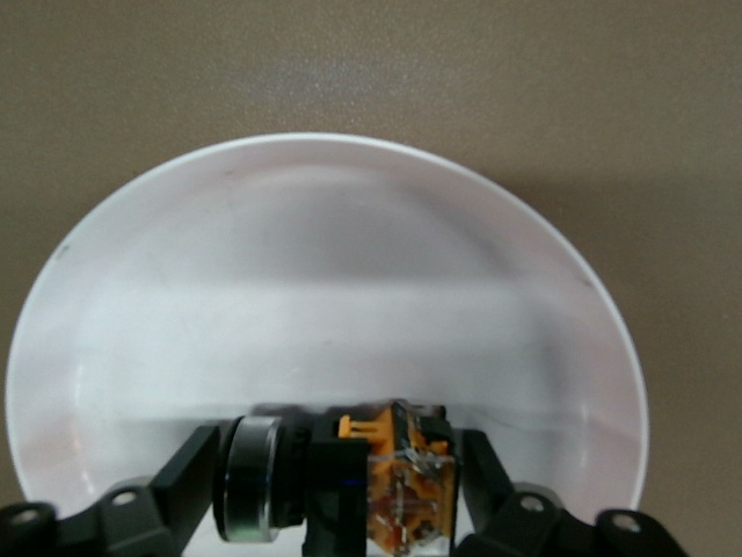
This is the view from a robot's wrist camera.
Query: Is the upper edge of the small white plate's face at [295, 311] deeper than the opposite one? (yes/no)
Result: No
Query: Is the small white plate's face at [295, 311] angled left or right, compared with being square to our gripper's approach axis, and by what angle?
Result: Left by 2°
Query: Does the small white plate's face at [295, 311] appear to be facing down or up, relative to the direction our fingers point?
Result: Down
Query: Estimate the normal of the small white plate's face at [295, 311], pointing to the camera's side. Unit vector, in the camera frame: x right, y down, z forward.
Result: x=-0.03, y=0.25, z=-0.97
